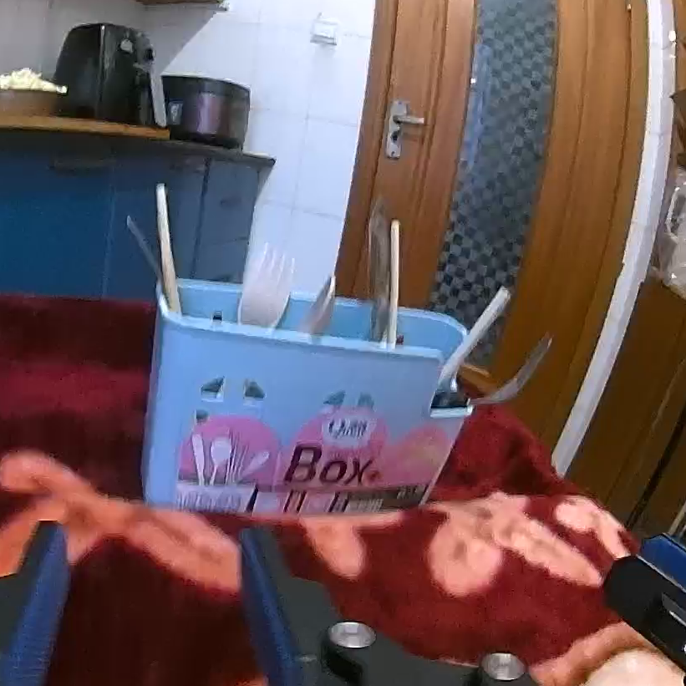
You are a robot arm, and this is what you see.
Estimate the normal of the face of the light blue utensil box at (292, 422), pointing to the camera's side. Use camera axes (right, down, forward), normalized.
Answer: x=0.35, y=0.41, z=-0.85
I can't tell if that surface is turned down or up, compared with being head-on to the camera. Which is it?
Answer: Down.
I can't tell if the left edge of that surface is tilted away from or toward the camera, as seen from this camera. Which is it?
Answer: Toward.
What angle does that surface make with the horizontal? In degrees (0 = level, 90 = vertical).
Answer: 89°.
